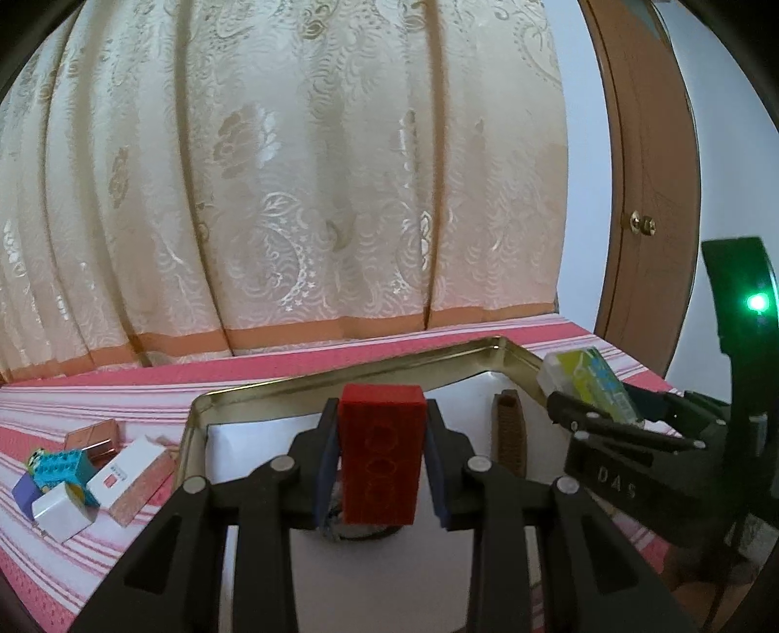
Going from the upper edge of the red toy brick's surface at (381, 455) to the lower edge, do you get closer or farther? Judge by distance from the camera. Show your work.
Normal (right, down, forward): (-0.01, 0.16, -0.99)
Result: farther
